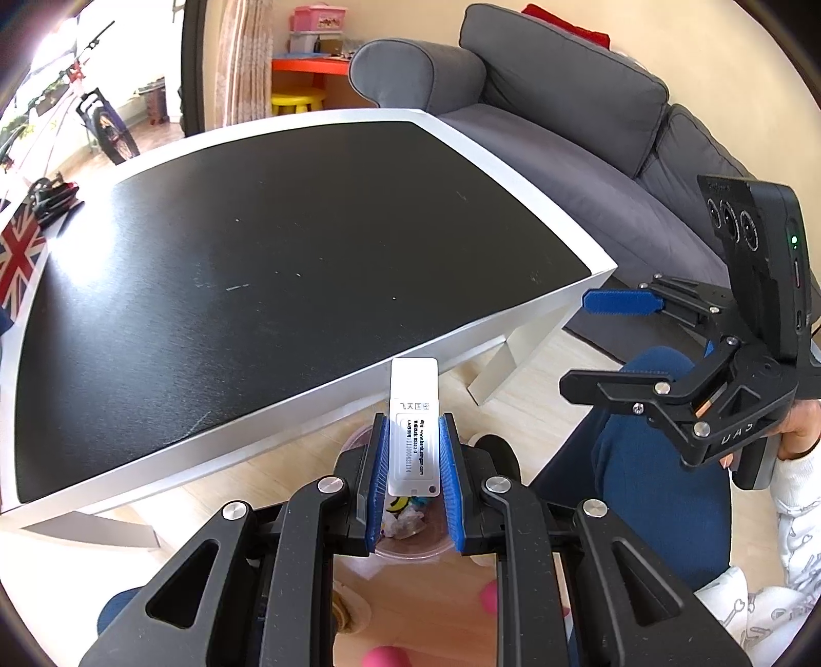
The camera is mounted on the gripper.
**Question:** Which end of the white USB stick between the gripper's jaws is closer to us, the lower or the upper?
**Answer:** The lower end

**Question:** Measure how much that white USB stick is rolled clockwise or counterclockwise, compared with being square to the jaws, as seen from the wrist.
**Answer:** 2 deg counterclockwise

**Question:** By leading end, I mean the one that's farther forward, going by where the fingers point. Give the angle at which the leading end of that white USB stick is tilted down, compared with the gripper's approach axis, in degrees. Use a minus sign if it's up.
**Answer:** -51

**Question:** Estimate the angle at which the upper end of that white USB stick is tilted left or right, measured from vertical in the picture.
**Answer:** 2 deg left

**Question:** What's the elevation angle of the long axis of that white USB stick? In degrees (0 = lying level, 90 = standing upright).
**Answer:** 9 deg

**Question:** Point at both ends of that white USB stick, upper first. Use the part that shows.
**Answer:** (x=412, y=358) and (x=416, y=496)

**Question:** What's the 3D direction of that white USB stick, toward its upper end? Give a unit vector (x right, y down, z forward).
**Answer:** x=-0.03, y=-0.90, z=0.44

